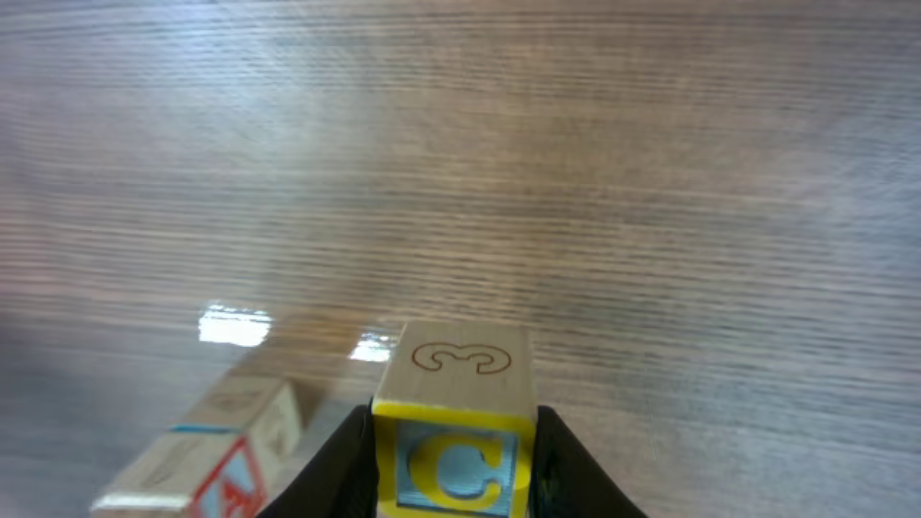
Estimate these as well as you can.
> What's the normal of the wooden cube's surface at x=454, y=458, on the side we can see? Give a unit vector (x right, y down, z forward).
[-0.07, 0.28, -0.96]
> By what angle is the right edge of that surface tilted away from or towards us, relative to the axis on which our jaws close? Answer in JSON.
{"direction": "towards", "degrees": 4}
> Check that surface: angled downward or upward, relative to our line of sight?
down
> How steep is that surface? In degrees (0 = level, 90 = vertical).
6°
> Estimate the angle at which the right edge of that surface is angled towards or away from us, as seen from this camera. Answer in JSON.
{"direction": "towards", "degrees": 6}
